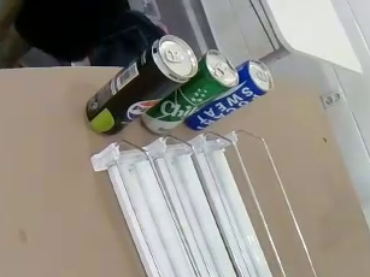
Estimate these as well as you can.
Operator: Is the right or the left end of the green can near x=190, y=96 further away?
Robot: left
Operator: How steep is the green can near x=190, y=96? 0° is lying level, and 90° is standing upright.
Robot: 85 deg
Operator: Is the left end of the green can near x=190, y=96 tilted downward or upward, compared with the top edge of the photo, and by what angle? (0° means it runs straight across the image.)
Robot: 39 deg down
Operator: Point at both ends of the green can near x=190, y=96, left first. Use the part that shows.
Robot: x=149, y=130 and x=232, y=64
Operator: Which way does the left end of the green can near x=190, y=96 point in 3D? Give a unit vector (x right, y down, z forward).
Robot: (-0.61, 0.46, 0.64)
